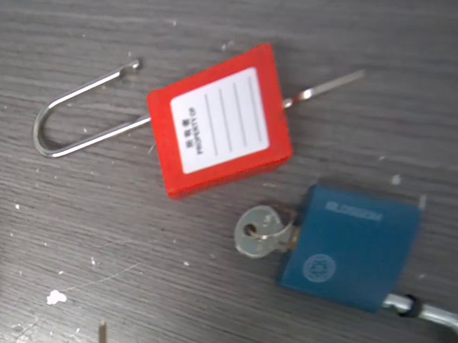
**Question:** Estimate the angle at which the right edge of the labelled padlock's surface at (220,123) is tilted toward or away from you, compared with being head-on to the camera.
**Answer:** 1° away

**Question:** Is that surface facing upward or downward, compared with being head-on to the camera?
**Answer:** Up

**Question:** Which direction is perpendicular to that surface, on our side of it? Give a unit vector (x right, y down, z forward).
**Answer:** [0.05, -0.18, -0.98]

